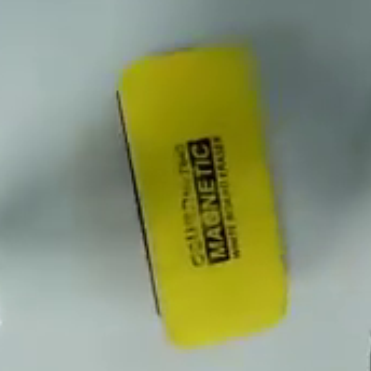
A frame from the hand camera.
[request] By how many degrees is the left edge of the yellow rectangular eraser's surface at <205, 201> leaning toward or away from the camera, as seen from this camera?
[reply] 14 degrees toward the camera
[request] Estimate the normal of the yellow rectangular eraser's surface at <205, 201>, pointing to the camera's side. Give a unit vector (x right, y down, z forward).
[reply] [0.19, 0.07, -0.98]
